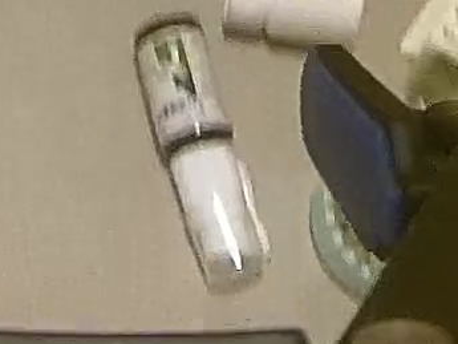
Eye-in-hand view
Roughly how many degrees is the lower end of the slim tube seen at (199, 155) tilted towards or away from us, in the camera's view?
11° towards
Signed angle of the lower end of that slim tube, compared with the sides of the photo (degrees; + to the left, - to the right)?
-18
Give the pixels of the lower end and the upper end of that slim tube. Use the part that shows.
(244, 289) and (154, 19)
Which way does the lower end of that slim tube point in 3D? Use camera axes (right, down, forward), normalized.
(0.32, 0.93, -0.17)
